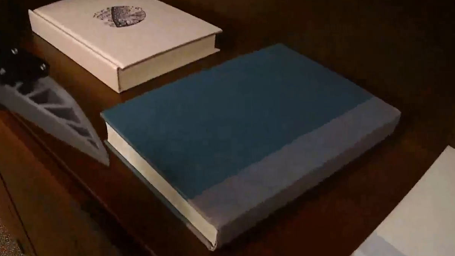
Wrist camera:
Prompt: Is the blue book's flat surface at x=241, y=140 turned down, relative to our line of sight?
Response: no

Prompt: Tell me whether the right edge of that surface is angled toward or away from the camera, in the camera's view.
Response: away from the camera

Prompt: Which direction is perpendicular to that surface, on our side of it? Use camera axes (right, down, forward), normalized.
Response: x=0.12, y=-0.78, z=-0.61

